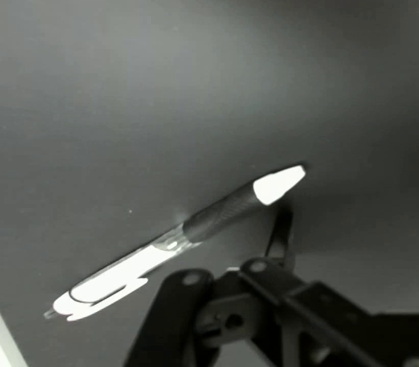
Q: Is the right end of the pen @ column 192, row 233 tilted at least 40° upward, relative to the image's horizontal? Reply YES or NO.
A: NO
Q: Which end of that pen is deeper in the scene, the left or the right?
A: The left end
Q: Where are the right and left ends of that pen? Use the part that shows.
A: column 302, row 166 and column 49, row 320
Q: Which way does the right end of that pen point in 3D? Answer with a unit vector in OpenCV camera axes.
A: x=0.72, y=-0.49, z=-0.49
